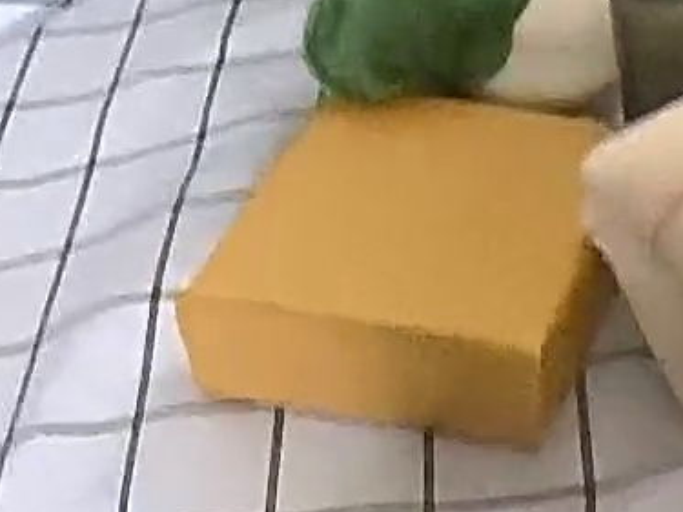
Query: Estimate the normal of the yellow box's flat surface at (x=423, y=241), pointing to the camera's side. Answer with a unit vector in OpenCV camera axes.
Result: x=-0.14, y=-0.72, z=-0.68
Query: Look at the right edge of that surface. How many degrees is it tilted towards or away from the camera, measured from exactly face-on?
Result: towards the camera by 7 degrees
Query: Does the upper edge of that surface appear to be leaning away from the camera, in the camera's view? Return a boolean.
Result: true
